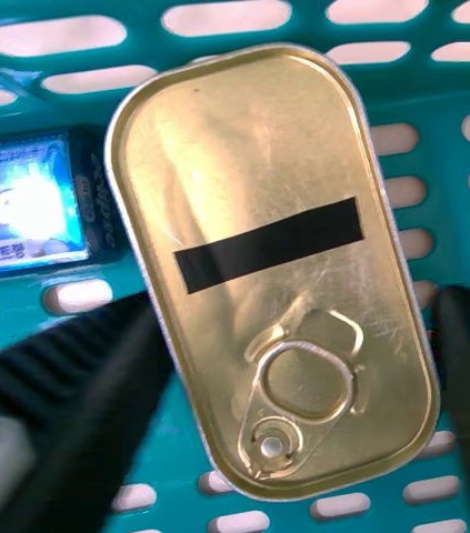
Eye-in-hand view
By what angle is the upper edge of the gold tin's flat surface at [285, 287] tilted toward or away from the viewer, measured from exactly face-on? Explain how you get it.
Normal (right, down, forward): x=-0.15, y=0.12, z=-0.98
Result: Toward by 10°.
